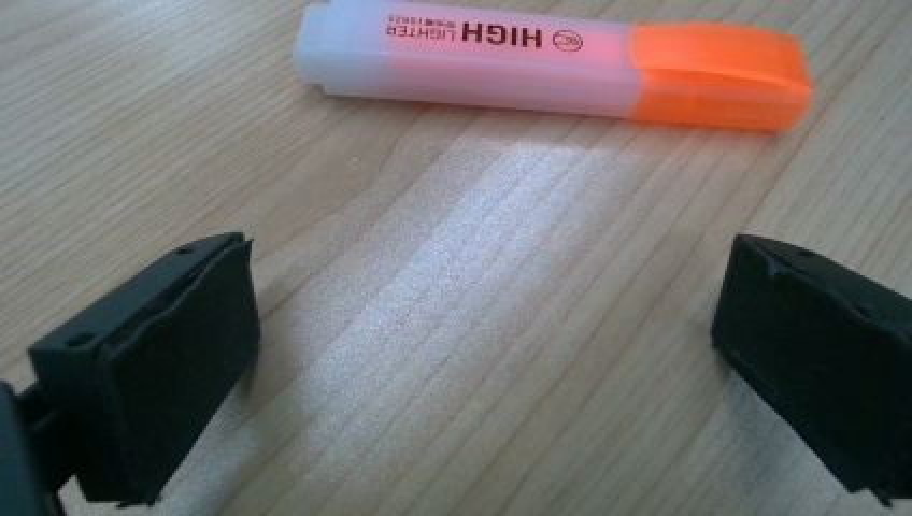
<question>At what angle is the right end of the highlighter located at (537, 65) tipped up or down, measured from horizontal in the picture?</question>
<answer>down by 4 degrees</answer>
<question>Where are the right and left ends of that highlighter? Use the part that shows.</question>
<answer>(815, 85) and (294, 49)</answer>
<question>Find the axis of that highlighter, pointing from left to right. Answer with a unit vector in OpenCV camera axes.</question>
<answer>[1.00, 0.07, 0.00]</answer>
